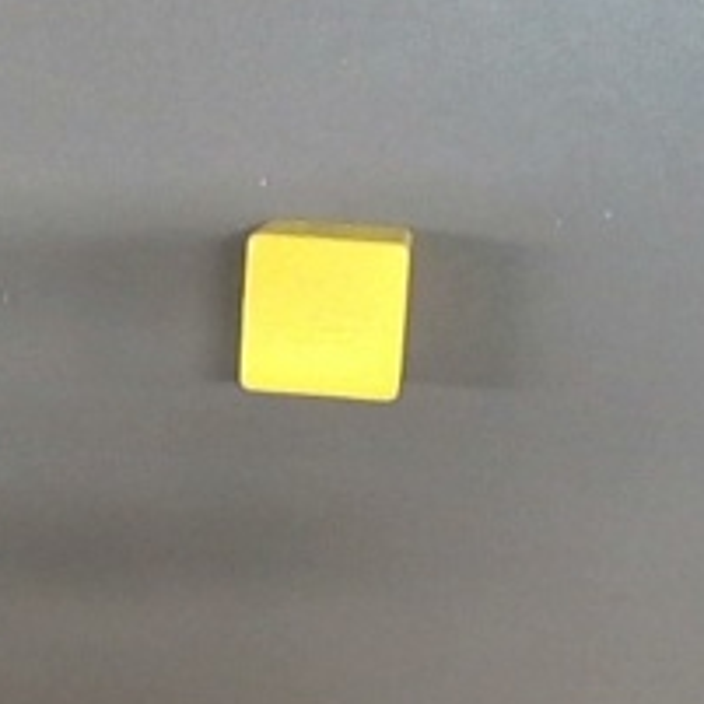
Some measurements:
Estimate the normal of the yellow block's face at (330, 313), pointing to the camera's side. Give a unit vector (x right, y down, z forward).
[-0.10, 0.16, -0.98]
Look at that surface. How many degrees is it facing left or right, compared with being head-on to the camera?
6 degrees left
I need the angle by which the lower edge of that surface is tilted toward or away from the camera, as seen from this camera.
8 degrees away
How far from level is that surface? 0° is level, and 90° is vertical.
2 degrees
